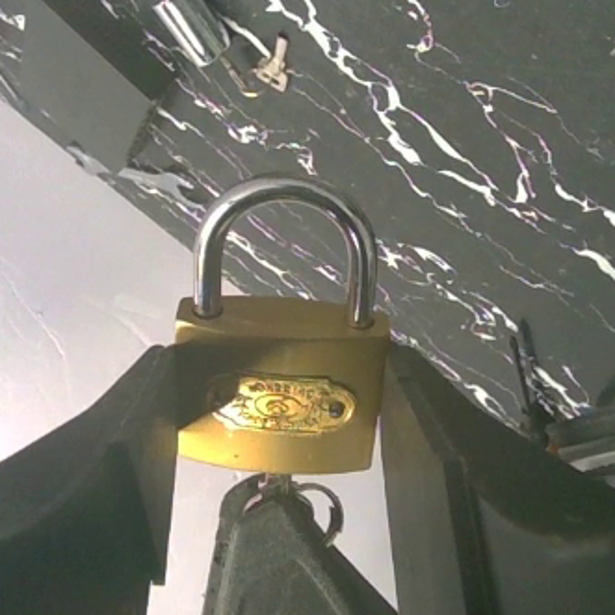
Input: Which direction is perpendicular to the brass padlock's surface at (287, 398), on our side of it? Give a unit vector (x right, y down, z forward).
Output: x=0.00, y=0.46, z=-0.89
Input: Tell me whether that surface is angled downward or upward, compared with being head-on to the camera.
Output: Downward
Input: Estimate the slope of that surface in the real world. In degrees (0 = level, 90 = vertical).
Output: 50°
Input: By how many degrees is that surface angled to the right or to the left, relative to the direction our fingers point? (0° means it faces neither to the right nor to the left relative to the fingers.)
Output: 2° to the left
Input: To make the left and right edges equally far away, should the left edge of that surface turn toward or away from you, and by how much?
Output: Turn it 2° toward me
